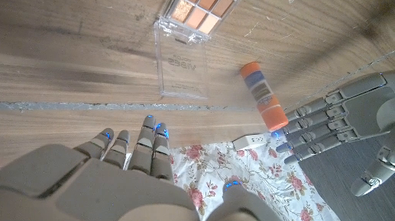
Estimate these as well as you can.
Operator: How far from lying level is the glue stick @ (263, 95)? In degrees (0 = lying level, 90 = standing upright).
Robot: 88°
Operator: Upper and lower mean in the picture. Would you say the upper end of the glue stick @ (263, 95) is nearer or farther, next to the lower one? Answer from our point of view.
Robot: farther
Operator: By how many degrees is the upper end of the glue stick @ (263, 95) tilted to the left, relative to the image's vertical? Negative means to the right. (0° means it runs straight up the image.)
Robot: 28
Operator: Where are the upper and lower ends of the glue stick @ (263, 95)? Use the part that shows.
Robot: (246, 64) and (280, 128)
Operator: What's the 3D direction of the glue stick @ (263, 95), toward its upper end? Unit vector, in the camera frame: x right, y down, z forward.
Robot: [-0.35, -0.87, 0.35]
